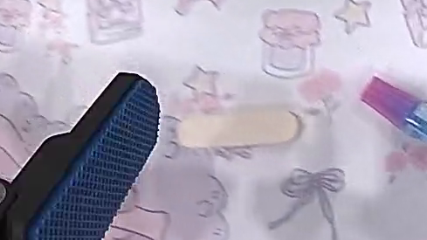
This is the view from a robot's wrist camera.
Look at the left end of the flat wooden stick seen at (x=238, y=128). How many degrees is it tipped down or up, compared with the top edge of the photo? 5 deg down.
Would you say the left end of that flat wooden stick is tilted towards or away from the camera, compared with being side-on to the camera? Away from the camera.
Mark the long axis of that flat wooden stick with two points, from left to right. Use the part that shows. (x=176, y=133) and (x=300, y=122)
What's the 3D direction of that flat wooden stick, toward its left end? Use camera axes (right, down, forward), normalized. [-0.97, 0.10, 0.23]
